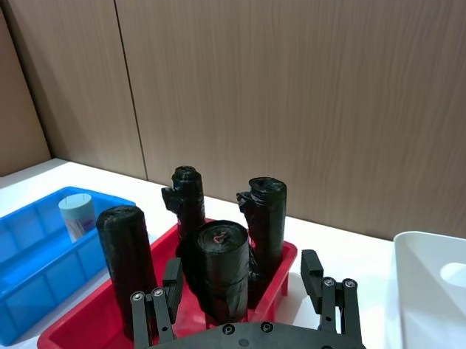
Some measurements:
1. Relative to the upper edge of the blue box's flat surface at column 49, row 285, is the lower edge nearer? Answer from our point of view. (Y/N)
N
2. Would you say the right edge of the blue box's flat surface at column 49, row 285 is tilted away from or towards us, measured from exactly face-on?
Away
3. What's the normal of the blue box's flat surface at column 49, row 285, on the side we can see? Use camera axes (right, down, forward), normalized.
(0.91, 0.19, -0.38)
